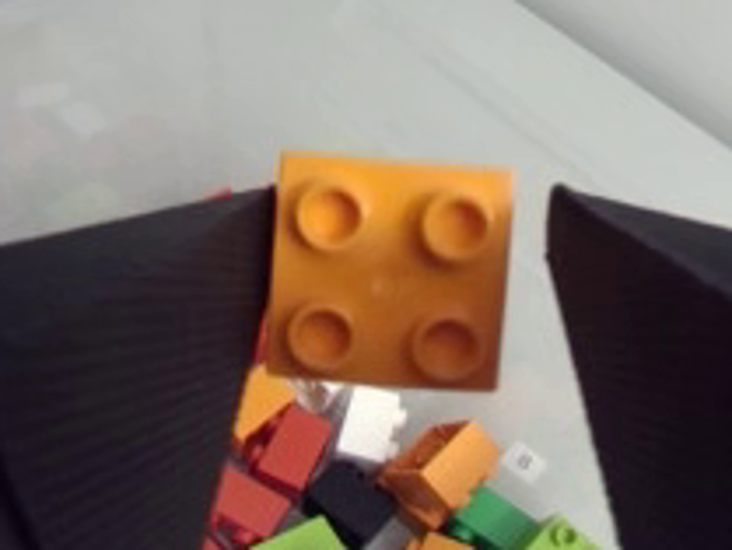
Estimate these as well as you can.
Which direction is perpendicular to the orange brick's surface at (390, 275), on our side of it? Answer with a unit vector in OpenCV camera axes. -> x=-0.06, y=0.20, z=-0.98
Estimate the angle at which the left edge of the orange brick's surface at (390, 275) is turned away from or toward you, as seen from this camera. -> 2° away
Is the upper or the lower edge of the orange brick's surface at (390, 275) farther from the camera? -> lower
